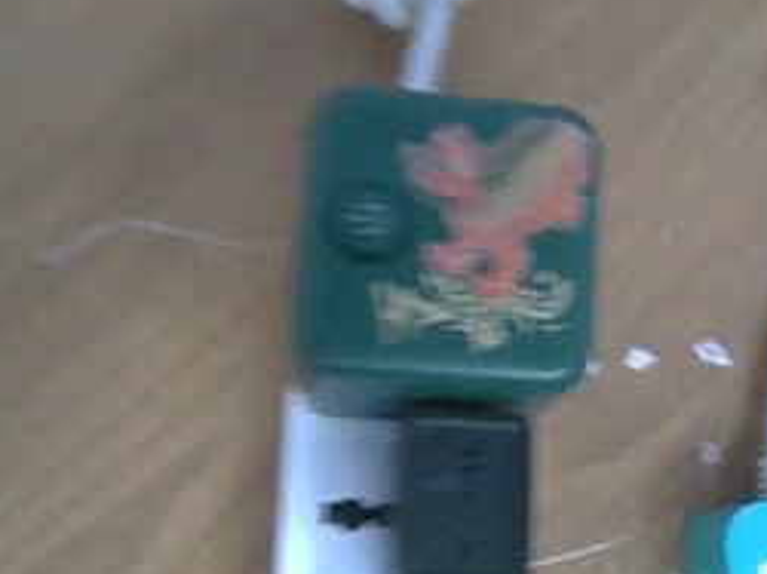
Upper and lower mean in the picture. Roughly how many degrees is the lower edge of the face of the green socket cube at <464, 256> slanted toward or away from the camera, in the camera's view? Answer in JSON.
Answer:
{"direction": "toward", "degrees": 15}
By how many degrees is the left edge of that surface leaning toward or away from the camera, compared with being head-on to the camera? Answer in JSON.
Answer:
{"direction": "toward", "degrees": 6}
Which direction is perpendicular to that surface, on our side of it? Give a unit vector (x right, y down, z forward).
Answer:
x=0.04, y=-0.24, z=-0.97
